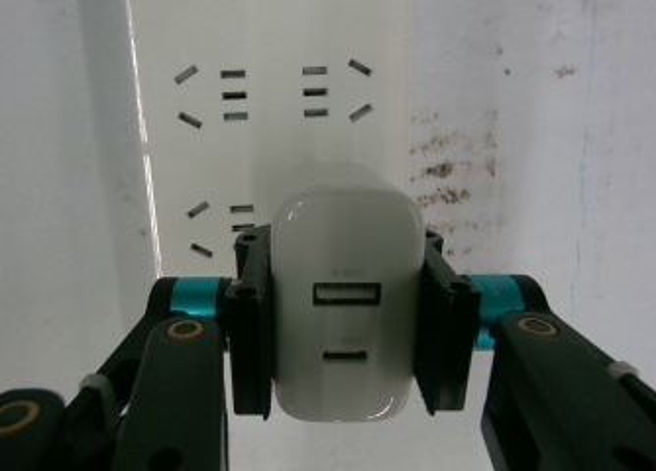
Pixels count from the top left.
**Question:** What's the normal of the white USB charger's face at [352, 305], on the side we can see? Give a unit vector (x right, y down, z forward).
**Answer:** (0.11, 0.24, -0.97)

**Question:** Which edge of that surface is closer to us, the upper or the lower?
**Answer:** The upper edge.

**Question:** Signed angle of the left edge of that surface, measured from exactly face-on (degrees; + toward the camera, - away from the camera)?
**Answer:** 10

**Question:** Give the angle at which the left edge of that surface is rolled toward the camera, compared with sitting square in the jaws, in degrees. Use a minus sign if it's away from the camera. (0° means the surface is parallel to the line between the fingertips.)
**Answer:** 1

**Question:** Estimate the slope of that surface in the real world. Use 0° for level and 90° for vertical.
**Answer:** 3 degrees.

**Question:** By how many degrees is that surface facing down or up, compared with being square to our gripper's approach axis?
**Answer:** 4 degrees up.

